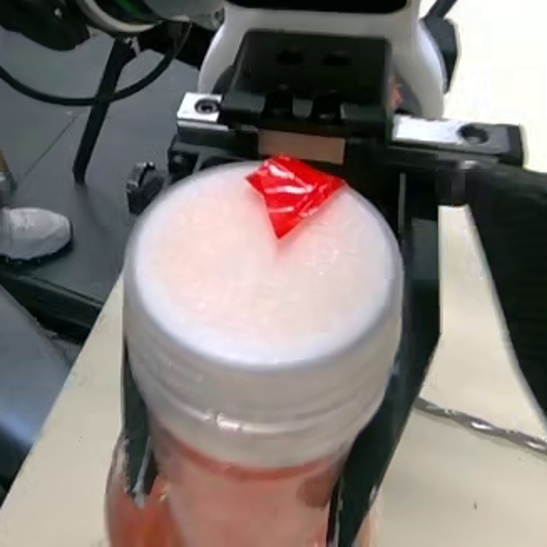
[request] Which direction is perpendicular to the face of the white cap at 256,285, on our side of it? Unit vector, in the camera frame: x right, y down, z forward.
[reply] (0.08, -0.62, -0.78)
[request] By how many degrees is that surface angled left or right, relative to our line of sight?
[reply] 5 degrees right
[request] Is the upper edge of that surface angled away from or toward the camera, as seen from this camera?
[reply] away from the camera
